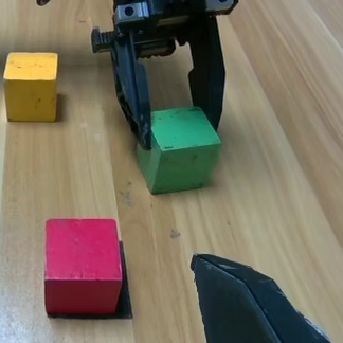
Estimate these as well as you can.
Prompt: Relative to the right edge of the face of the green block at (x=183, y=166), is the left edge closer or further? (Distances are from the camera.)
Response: Closer.

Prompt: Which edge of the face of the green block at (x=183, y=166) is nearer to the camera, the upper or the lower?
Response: The upper edge.

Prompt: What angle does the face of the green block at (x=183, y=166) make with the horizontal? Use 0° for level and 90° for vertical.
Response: 84 degrees.

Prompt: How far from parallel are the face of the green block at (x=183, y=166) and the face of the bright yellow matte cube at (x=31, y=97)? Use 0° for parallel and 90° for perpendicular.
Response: 14 degrees.

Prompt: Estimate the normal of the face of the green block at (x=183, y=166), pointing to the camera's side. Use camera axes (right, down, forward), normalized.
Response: (0.37, 0.63, -0.68)

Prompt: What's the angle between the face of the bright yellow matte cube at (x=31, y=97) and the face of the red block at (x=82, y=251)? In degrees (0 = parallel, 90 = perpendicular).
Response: 86 degrees.

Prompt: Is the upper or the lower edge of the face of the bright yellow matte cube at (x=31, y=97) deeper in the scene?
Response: The lower edge.

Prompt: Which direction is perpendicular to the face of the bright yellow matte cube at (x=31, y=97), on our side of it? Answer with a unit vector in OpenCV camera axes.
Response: (0.14, 0.69, -0.71)

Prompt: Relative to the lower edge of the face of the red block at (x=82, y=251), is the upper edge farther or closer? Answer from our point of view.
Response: Farther.

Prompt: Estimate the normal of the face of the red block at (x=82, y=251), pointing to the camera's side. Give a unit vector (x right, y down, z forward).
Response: (0.22, -0.68, -0.70)

